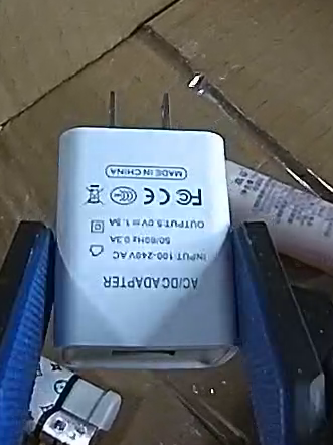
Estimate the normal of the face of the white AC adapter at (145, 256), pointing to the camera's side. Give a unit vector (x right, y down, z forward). x=0.09, y=-0.30, z=-0.95
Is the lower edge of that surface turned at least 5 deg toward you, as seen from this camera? Yes
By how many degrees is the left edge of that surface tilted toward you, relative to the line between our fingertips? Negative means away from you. 3
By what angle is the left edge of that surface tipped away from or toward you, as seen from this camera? Toward me by 4 deg
